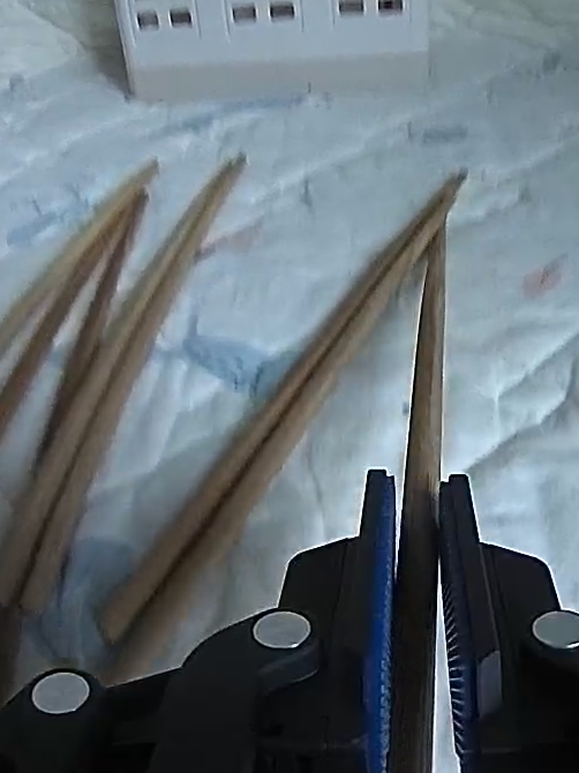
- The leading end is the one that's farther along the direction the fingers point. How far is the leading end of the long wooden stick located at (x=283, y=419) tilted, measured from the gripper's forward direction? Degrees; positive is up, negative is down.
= 27
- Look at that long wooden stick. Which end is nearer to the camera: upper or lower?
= Lower.
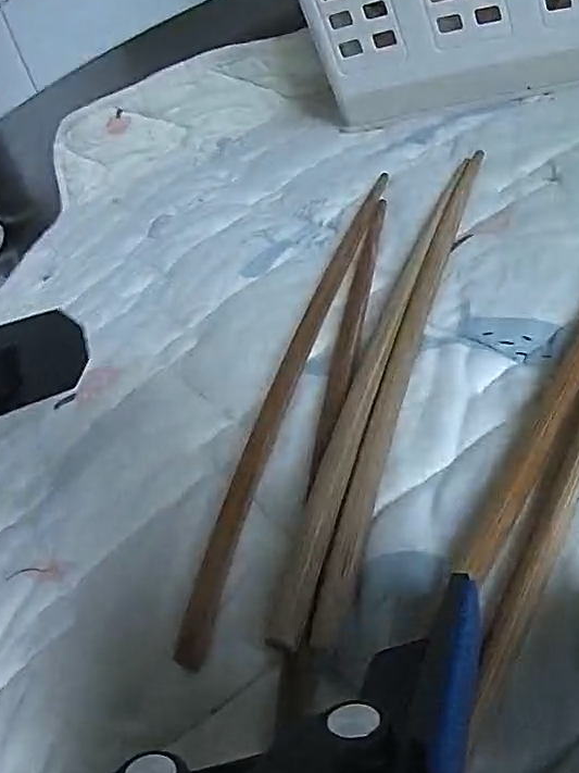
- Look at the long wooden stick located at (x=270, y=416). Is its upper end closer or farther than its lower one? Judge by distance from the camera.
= Farther.
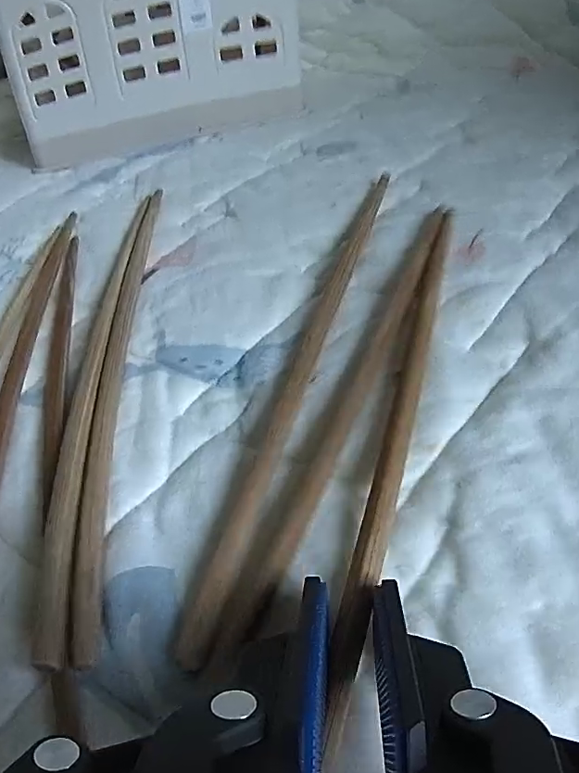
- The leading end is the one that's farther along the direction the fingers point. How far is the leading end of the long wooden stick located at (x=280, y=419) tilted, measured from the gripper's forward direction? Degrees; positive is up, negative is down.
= 39
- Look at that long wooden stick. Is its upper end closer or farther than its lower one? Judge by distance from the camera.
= Farther.
